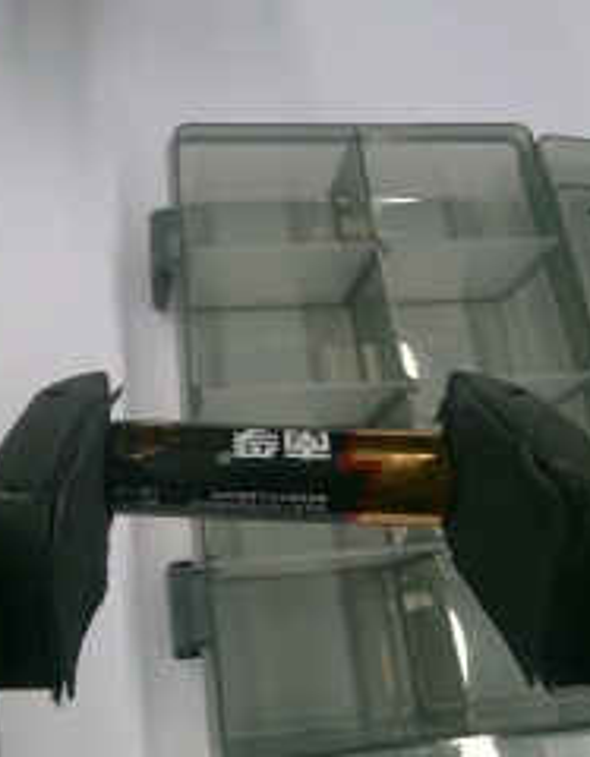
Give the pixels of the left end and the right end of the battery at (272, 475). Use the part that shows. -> (105, 468) and (446, 481)
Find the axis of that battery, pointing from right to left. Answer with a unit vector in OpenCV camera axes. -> (-1.00, -0.03, -0.06)
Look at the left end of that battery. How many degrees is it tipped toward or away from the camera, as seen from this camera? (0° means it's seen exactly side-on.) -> toward by 2 deg
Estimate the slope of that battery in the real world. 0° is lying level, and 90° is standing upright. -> 6 deg
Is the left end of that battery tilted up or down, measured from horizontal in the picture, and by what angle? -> up by 2 deg
